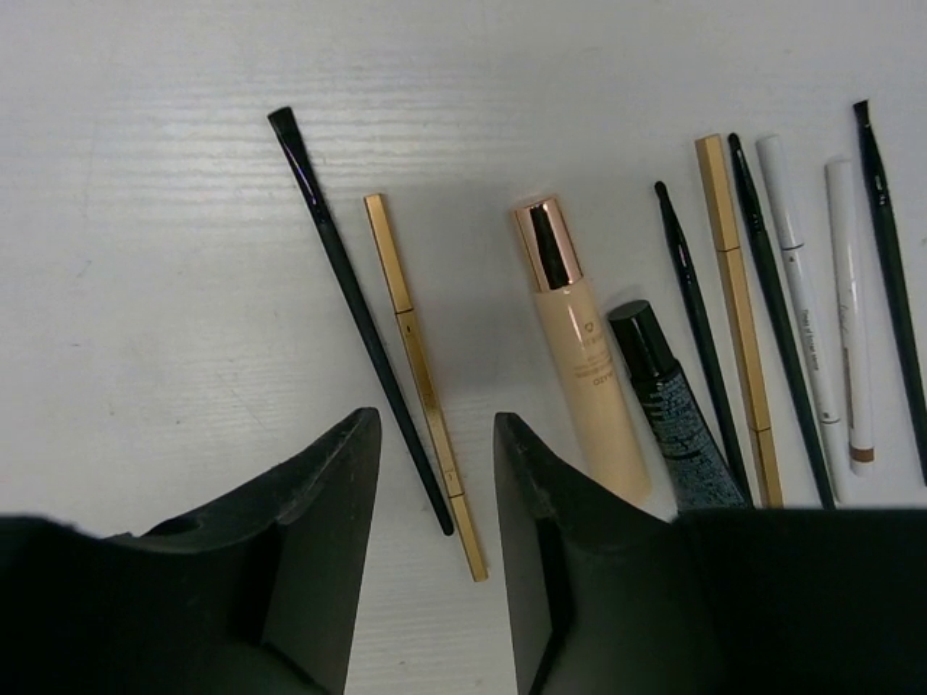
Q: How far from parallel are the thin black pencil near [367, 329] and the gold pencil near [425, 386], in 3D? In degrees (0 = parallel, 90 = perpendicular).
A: 5°
